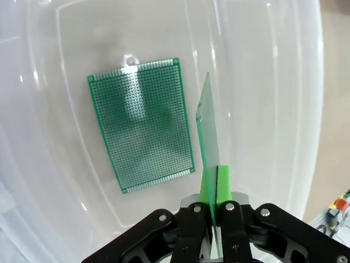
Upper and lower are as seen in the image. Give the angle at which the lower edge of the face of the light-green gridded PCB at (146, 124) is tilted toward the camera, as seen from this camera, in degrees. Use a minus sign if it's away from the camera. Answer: -19
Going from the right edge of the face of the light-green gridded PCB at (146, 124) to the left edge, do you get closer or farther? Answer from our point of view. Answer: Closer.
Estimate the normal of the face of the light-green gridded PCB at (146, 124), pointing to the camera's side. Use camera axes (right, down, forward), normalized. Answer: [0.30, 0.34, -0.89]
